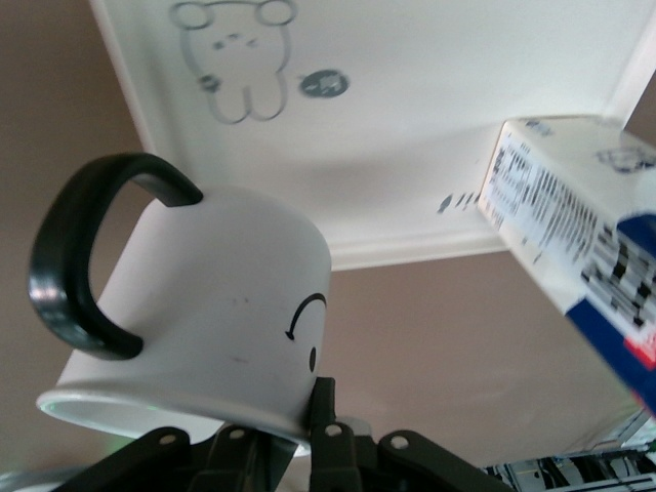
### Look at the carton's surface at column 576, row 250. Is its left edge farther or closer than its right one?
farther

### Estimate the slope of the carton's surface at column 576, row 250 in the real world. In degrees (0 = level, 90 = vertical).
84 deg

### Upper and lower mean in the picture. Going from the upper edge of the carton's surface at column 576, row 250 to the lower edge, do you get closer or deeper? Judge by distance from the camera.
deeper

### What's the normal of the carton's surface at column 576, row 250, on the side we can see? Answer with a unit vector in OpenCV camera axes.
x=-0.97, y=0.17, z=-0.18

